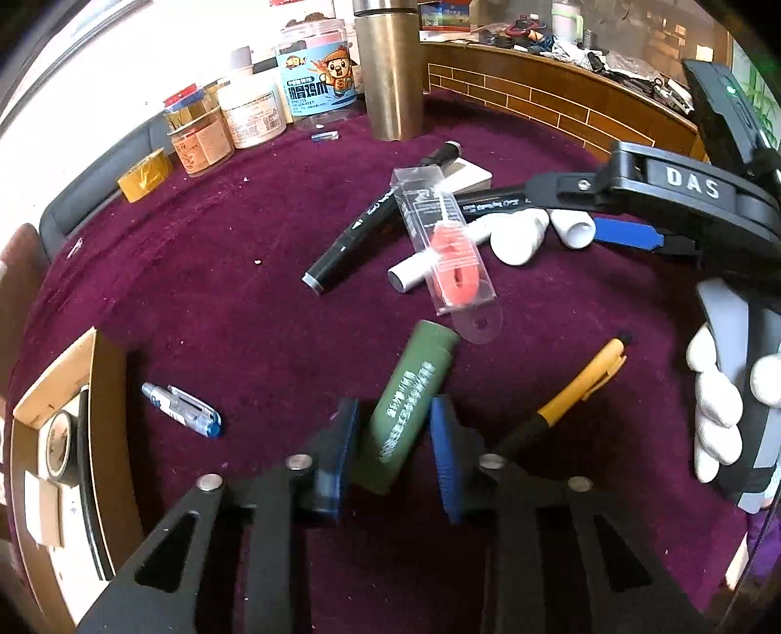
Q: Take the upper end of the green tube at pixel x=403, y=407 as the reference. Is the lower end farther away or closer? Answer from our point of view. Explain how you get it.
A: Ends: lower x=367, y=490; upper x=438, y=323
Axis, upper to lower (right, down, forward): x=-0.39, y=0.82, z=-0.42
Result: closer
